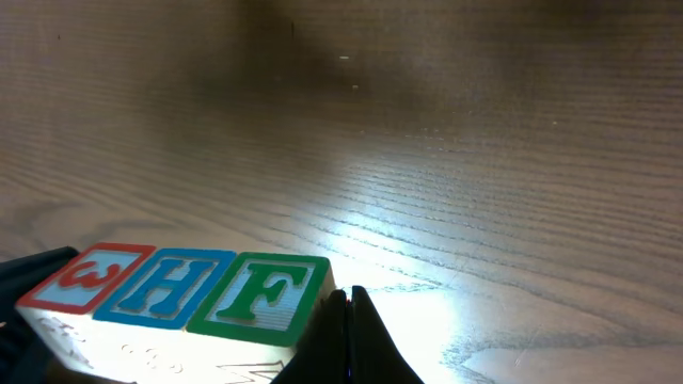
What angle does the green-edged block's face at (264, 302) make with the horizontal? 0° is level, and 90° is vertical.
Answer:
69 degrees
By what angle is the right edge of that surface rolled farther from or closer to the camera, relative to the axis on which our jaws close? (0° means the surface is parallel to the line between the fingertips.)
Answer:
Closer by 6 degrees
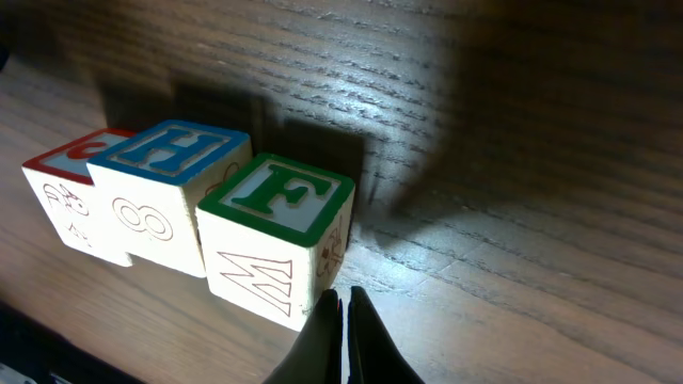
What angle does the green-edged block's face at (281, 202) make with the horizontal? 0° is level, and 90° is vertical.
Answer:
85 degrees
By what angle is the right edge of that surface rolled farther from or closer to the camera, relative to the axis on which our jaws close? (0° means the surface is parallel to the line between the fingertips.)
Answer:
Farther by 4 degrees
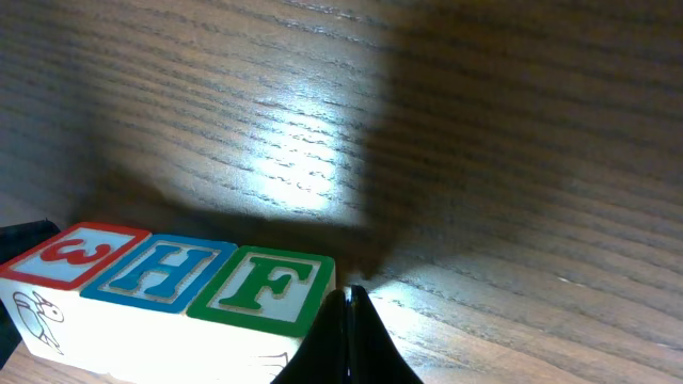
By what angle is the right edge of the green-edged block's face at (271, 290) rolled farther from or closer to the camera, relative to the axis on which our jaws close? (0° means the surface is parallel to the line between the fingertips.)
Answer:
0 degrees
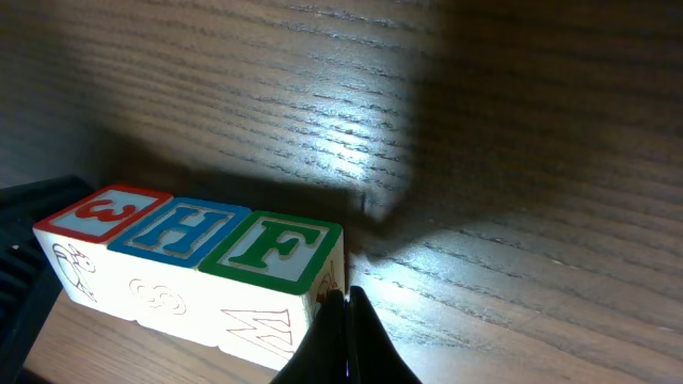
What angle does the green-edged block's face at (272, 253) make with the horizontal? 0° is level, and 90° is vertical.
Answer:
82 degrees
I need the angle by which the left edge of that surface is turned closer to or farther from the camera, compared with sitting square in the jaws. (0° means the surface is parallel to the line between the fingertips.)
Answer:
Farther by 3 degrees
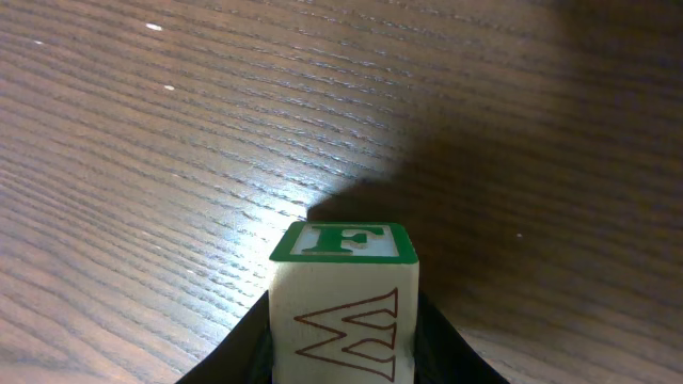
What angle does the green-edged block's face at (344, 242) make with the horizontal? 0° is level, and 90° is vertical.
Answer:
86 degrees
